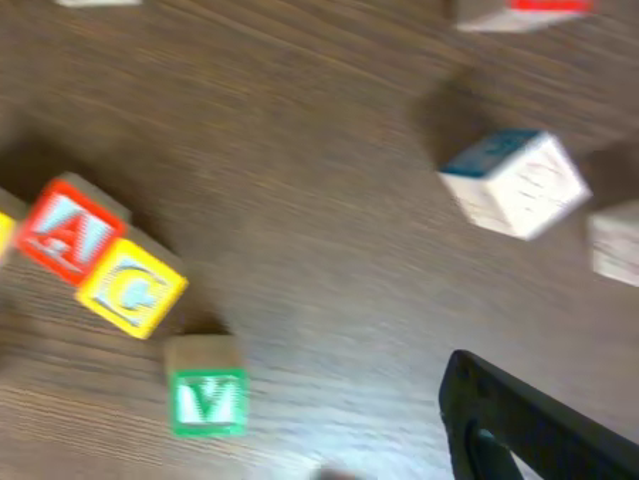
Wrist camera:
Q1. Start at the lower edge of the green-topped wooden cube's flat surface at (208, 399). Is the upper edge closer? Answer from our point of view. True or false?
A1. True

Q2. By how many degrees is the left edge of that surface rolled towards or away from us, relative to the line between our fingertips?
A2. Towards by 4 degrees

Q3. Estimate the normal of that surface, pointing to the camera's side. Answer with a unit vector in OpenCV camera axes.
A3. [0.33, 0.22, -0.92]

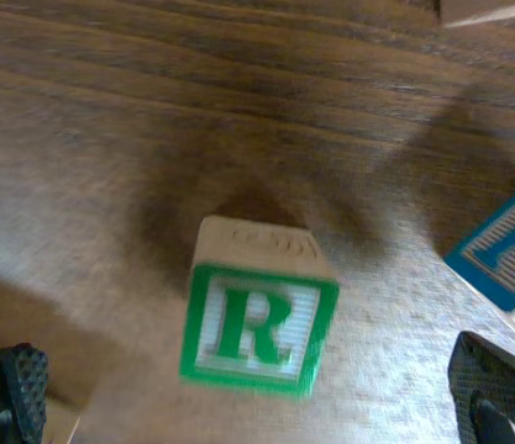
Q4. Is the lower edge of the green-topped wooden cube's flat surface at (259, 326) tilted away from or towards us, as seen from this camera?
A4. Away

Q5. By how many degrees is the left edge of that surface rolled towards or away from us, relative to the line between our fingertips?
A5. 0 degrees

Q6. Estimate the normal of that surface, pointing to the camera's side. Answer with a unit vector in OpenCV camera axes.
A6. [0.05, 0.28, -0.96]

